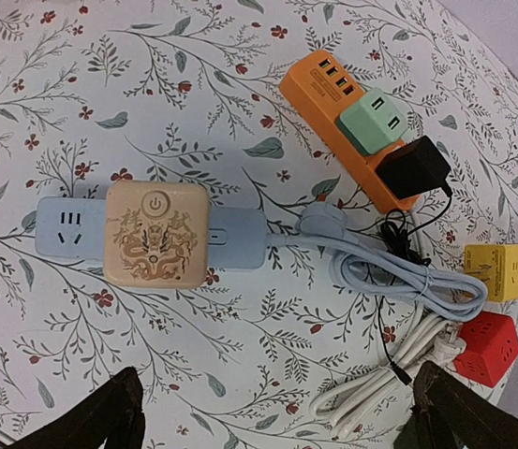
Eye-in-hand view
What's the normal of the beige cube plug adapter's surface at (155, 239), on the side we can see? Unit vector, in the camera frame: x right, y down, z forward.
(0.22, -0.03, -0.97)
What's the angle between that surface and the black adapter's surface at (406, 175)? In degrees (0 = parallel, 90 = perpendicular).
84°
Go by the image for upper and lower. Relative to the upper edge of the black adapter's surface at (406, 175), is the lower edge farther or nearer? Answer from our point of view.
farther
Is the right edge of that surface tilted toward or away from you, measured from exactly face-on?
toward
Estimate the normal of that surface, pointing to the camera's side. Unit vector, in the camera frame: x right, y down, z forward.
(-0.70, 0.66, -0.29)
